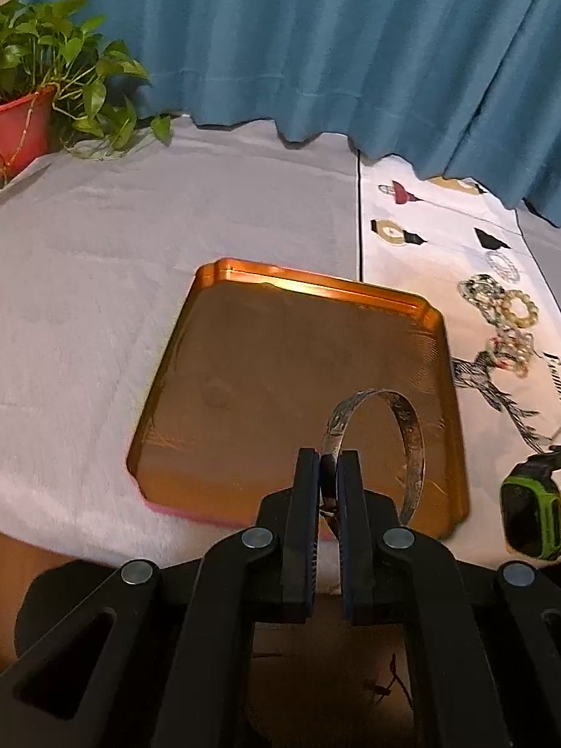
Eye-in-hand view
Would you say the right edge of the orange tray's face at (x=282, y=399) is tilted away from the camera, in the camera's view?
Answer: yes
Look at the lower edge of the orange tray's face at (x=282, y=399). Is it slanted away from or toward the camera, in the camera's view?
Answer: toward
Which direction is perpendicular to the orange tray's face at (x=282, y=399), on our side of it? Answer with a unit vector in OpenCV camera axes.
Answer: (0.13, -0.57, -0.81)
